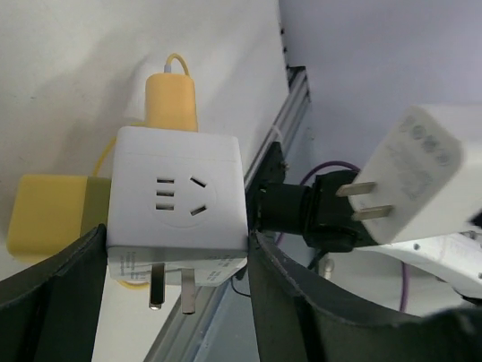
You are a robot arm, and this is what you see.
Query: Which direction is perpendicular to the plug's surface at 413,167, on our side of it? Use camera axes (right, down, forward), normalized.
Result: [-0.92, 0.06, -0.40]
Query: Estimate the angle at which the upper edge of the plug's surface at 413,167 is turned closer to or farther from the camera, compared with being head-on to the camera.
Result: closer to the camera by 3°
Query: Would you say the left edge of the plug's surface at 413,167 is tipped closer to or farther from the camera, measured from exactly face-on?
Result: farther from the camera
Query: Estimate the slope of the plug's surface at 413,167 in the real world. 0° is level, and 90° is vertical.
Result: 48°
